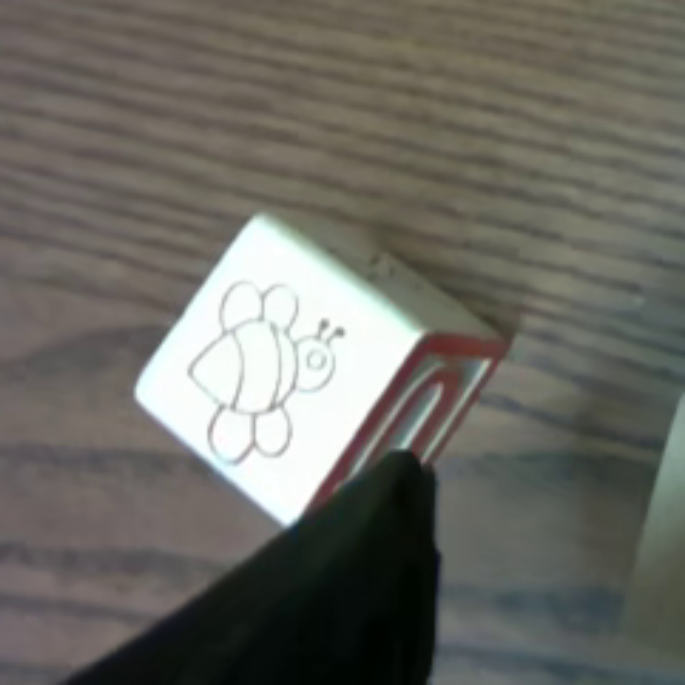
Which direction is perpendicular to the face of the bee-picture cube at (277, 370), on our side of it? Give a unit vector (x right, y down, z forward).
[-0.52, -0.05, -0.85]
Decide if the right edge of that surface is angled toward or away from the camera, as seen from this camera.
toward
